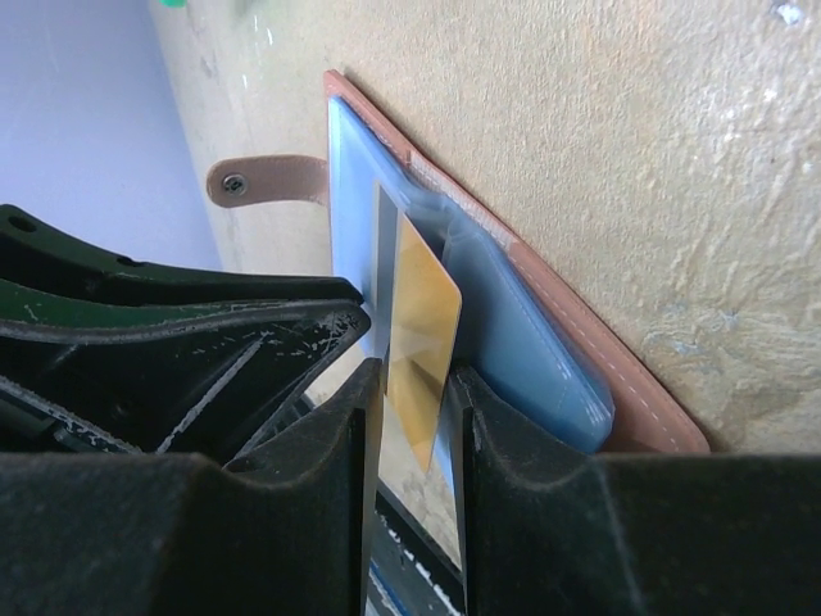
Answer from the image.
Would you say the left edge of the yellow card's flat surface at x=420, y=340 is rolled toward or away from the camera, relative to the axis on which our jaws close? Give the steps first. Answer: Normal (right, down, forward): [-0.89, 0.24, -0.38]
Line between the fingertips: [1.00, -0.01, -0.02]
Result: Away
